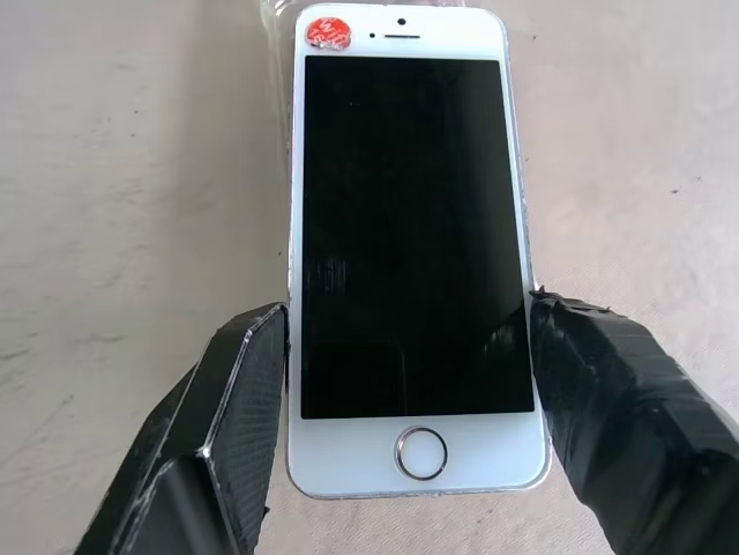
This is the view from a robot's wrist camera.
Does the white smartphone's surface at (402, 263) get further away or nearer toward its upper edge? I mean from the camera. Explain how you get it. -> Normal (right, down, forward): (0.05, -0.25, -0.97)
Result: further away
